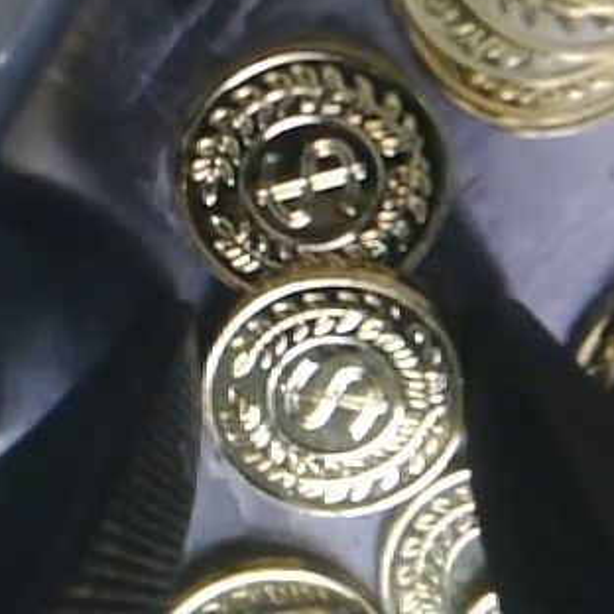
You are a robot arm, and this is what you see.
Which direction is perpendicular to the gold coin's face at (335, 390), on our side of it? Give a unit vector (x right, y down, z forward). x=0.00, y=0.45, z=-0.89
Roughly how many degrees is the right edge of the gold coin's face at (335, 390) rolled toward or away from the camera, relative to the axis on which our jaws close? 0°
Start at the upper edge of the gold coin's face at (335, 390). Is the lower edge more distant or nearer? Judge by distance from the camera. More distant
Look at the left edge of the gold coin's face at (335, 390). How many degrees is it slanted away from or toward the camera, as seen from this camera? Toward by 2°
